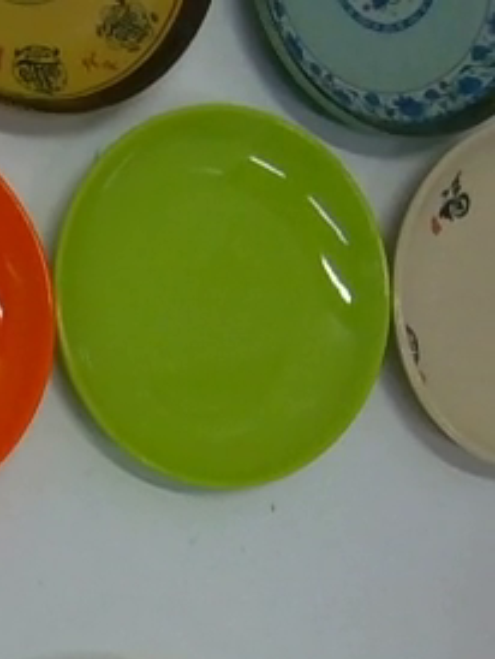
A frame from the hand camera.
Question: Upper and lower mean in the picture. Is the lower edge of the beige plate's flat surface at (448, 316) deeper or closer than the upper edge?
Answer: closer

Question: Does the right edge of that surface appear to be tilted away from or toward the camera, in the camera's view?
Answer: away

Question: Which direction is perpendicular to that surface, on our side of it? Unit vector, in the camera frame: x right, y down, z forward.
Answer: [0.66, -0.19, -0.72]

